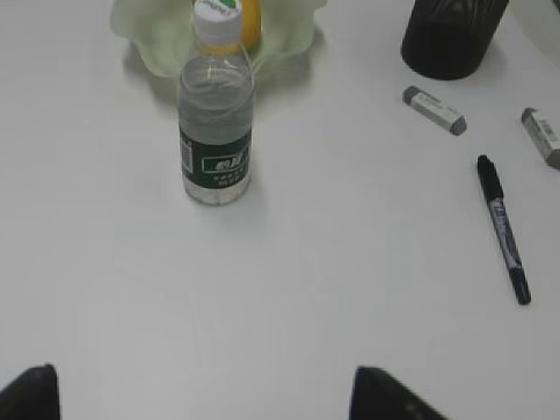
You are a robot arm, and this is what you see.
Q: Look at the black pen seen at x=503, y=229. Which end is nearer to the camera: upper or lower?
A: the lower end
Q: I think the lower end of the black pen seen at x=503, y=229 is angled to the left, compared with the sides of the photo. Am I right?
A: no
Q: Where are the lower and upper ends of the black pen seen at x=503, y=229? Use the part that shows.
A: x=526, y=304 and x=481, y=155
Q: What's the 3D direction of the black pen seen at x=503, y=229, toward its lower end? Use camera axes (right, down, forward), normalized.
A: (0.05, 0.81, -0.58)
